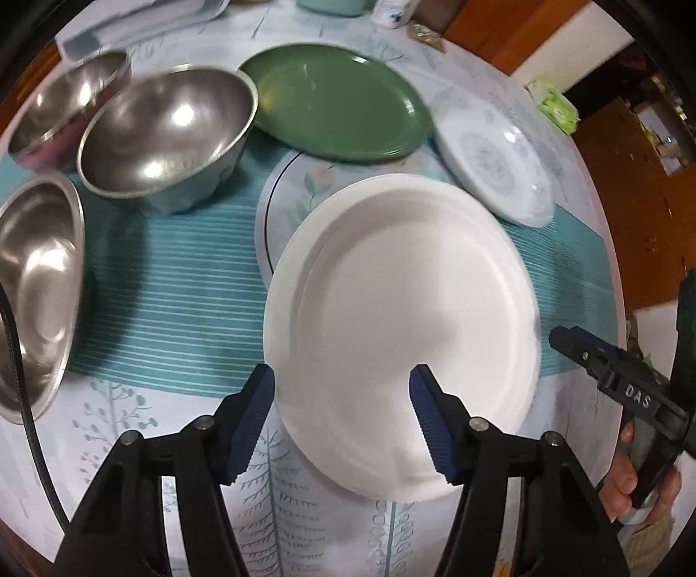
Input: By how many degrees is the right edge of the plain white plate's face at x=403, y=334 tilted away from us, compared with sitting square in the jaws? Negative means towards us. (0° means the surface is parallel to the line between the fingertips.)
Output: 14
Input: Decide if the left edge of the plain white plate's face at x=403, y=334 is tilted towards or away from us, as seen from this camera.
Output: towards us
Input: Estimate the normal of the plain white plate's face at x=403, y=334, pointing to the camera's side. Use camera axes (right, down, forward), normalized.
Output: [0.29, -0.23, -0.93]
